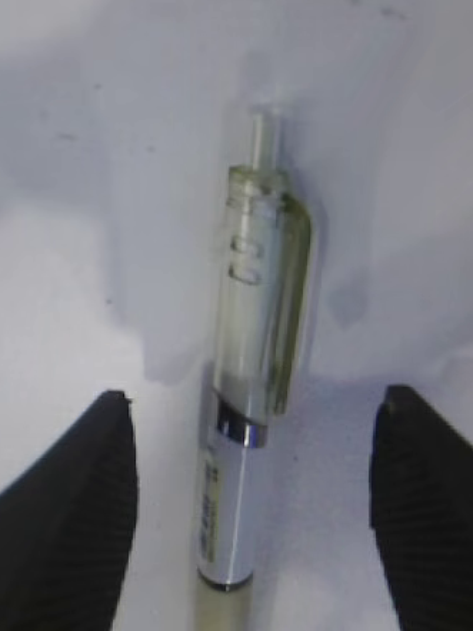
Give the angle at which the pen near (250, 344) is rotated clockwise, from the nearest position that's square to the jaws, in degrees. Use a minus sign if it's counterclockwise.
7
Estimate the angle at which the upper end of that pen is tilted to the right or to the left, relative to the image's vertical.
7° to the right
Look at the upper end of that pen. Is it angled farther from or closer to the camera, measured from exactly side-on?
closer to the camera
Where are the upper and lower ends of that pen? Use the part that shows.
(279, 111) and (218, 598)
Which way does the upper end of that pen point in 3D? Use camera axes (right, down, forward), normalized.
(0.11, -0.93, -0.34)
